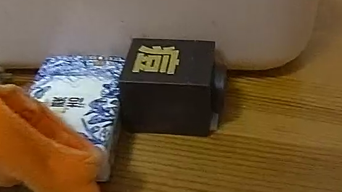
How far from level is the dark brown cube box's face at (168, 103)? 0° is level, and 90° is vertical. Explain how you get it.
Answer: Normal (right, down, forward): x=-0.14, y=0.66, z=-0.74
Up: x=-0.06, y=-0.73, z=-0.68
Result: 88 degrees
